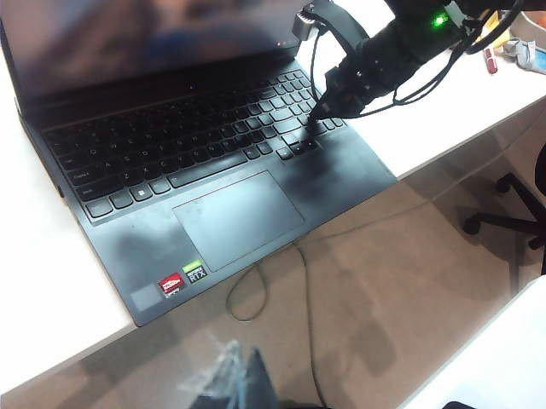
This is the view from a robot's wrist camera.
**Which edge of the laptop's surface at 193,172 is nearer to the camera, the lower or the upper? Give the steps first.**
Normal (right, down, forward): (0.32, -0.50, -0.80)
Result: the lower edge

